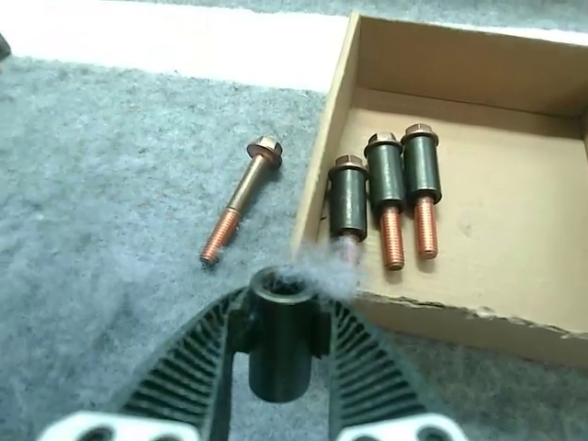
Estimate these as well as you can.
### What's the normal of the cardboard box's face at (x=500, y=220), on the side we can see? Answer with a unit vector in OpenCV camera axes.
[-0.02, -0.50, -0.87]

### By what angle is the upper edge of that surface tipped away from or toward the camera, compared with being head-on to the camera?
away by 32°

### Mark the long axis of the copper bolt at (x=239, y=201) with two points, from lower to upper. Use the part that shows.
(x=206, y=264) and (x=273, y=139)

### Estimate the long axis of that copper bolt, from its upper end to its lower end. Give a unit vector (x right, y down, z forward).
[-0.39, 0.84, -0.38]

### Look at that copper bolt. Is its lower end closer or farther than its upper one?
closer

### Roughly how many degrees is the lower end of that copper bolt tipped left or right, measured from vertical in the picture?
left by 28°

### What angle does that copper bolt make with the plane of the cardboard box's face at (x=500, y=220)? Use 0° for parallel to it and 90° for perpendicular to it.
4°

